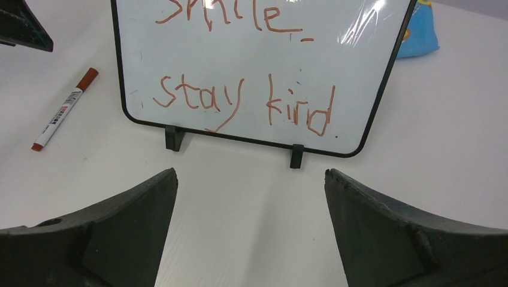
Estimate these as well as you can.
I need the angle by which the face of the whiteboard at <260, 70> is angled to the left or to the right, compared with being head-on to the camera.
left by 5°
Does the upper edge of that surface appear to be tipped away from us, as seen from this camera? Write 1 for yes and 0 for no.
0
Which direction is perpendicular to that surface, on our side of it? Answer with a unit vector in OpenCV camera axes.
x=-0.11, y=0.44, z=-0.89
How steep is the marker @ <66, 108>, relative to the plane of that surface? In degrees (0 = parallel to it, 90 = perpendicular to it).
53°
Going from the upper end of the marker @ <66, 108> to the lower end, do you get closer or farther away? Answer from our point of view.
closer
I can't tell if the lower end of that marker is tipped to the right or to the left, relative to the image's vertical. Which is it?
left
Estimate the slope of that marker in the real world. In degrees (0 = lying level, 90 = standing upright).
2°
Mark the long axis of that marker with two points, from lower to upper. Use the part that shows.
<34, 150> and <95, 69>
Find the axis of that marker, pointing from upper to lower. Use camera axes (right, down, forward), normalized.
x=-0.27, y=0.85, z=-0.45
